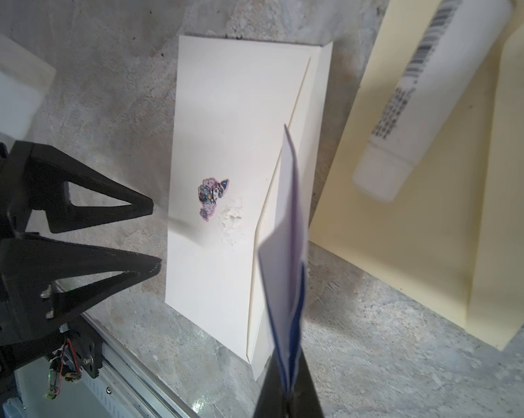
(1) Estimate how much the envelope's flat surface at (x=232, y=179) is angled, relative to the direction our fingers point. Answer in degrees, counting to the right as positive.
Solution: -29
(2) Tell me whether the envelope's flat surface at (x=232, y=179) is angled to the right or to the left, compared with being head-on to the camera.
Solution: To the left.
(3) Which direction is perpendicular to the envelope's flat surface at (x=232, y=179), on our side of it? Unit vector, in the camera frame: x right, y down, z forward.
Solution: [-0.54, 0.12, -0.83]
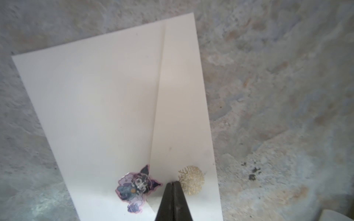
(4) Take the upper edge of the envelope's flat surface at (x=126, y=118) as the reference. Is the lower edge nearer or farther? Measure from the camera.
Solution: Farther.
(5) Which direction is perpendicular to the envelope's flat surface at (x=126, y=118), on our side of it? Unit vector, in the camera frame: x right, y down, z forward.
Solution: [0.08, 0.13, -0.99]
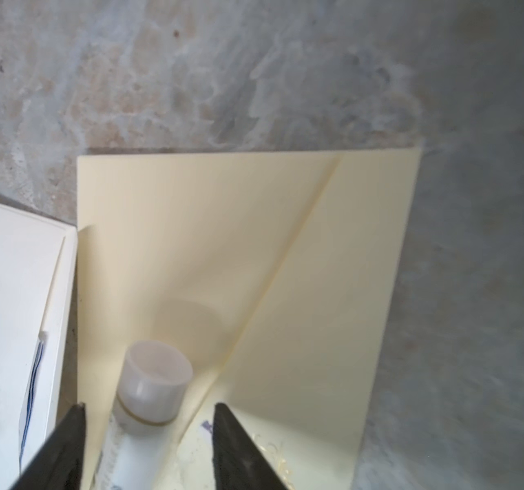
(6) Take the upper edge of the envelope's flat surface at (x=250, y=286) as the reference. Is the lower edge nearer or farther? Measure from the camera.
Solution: Farther.
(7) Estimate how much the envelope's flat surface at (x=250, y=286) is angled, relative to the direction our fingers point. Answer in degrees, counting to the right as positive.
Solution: -23
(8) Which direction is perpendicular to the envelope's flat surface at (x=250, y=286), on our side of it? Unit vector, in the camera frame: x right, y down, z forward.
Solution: [0.02, 0.10, -1.00]
